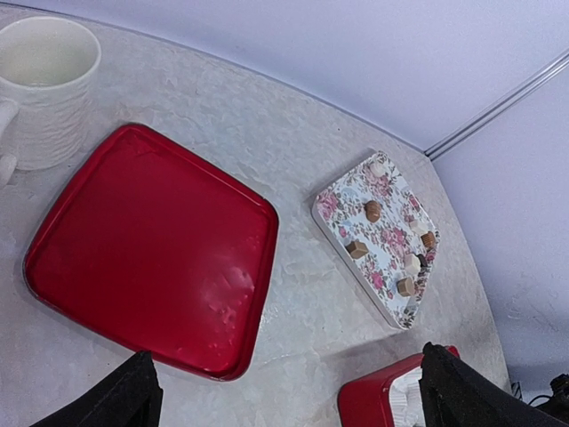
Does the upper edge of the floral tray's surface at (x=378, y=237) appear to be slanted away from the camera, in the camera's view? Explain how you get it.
Normal (right, down, forward): [0.59, -0.46, -0.66]
Result: yes
